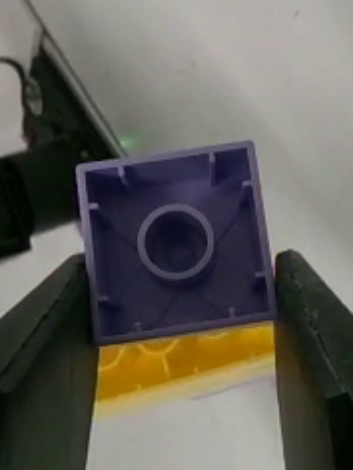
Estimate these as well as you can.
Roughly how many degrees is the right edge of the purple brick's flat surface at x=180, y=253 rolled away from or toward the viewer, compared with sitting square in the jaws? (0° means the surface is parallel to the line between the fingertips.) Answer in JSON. {"direction": "away", "degrees": 3}
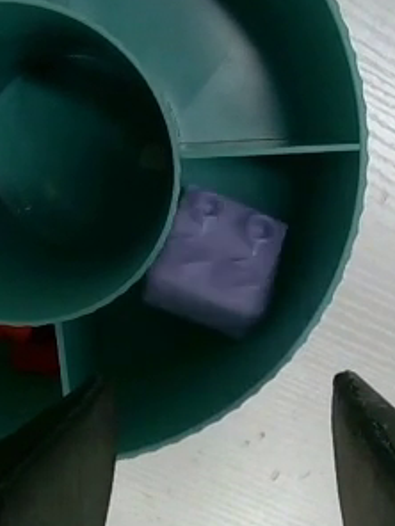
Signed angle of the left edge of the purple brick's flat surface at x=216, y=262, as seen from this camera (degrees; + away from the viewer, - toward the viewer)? -7
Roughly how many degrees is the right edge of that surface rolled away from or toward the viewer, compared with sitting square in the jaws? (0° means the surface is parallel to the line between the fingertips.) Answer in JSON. {"direction": "away", "degrees": 10}
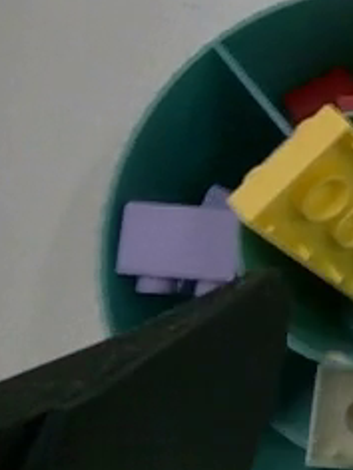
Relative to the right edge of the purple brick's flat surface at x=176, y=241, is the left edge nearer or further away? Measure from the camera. Further away.
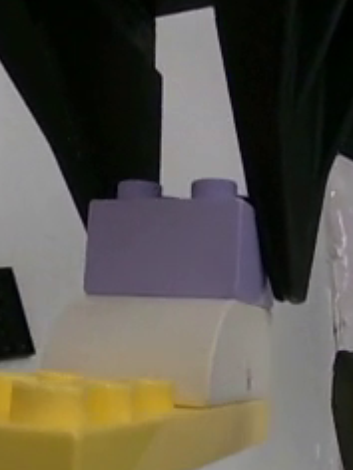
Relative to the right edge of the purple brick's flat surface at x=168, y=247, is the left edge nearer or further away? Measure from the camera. Further away.
